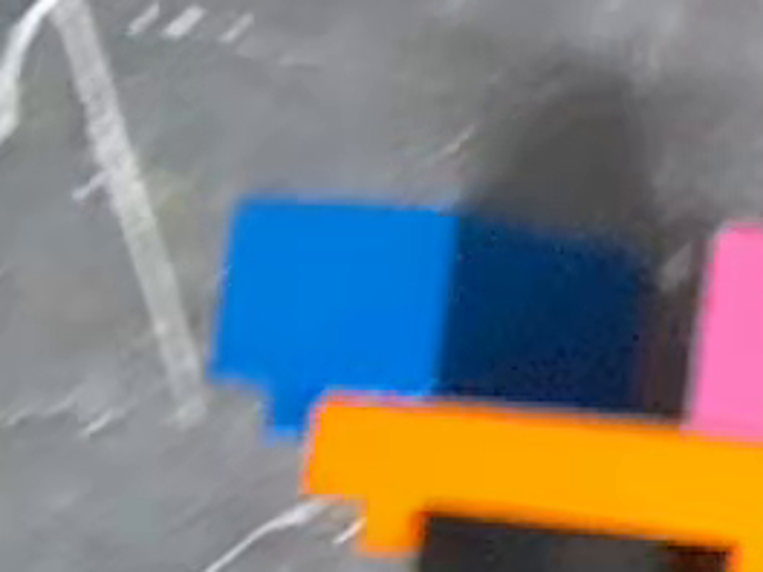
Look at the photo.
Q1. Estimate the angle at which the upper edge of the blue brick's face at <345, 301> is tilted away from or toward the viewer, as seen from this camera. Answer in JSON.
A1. {"direction": "away", "degrees": 12}

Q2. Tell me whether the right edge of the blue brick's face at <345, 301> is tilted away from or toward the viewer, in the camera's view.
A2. toward

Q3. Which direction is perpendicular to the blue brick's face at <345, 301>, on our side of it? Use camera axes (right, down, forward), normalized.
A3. [-0.68, -0.16, -0.72]

